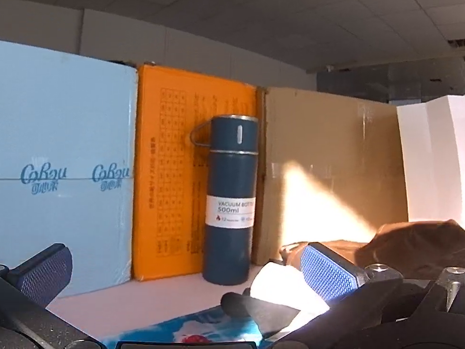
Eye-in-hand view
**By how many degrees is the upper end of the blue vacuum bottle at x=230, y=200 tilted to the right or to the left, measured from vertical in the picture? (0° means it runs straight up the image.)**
2° right.

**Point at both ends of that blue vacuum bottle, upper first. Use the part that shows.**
x=232, y=114 and x=227, y=285

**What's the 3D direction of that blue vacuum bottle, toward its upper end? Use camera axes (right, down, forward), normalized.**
[0.03, -1.00, -0.07]

